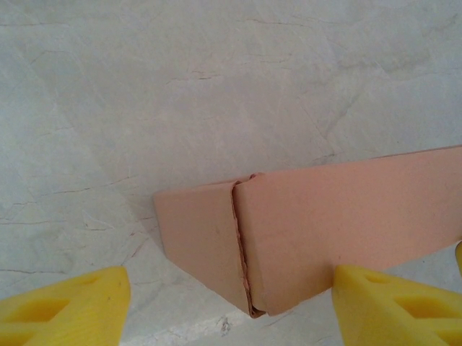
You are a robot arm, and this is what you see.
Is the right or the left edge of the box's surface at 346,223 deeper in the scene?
The right edge.
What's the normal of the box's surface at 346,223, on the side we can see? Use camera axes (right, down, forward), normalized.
(0.44, -0.07, -0.89)
